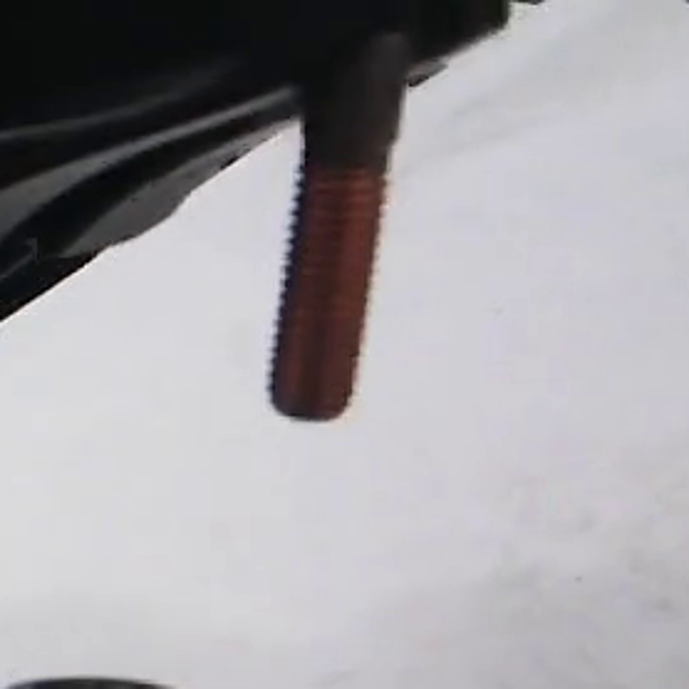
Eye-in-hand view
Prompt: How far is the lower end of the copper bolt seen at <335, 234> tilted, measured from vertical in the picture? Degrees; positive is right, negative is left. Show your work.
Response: Ends: lower <306, 419>; upper <368, 32>
Result: -9

